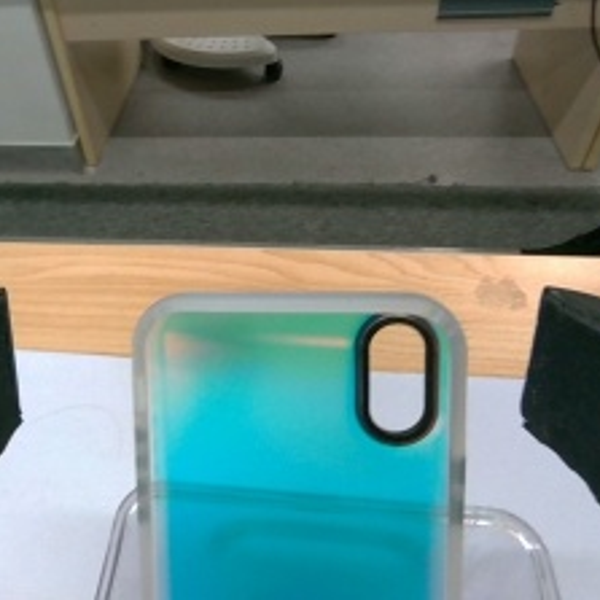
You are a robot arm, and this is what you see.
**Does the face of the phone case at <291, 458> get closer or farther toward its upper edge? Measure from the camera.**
Closer

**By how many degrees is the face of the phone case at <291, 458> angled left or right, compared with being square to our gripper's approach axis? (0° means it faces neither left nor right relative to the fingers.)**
5 deg left

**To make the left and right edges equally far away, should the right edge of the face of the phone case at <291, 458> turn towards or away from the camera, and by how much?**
Turn it 2 deg towards the camera

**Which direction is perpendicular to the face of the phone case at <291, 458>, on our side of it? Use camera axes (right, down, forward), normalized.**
[0.05, 0.16, -0.99]

